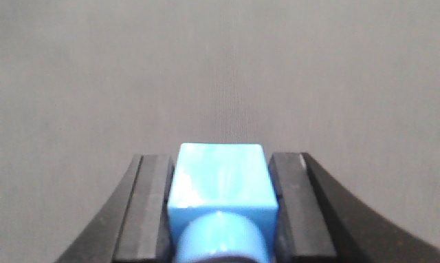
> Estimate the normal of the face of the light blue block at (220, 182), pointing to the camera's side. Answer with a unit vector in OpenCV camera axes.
[0.00, -0.83, -0.55]
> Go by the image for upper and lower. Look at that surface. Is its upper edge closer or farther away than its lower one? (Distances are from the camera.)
farther away
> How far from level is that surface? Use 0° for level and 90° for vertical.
23 deg
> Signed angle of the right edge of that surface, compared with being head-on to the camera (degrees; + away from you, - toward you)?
0
